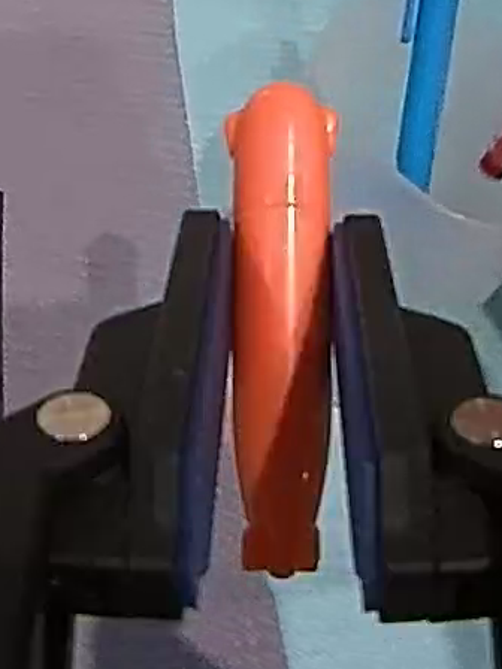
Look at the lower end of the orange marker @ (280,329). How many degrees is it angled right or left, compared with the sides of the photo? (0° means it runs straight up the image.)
0°
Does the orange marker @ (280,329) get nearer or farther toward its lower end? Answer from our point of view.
nearer
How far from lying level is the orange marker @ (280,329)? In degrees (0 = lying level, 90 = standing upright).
21°
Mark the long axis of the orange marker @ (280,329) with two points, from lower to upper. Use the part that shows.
(281,574) and (280,82)
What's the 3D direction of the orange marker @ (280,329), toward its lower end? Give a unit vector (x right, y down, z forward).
[-0.01, 0.99, -0.13]
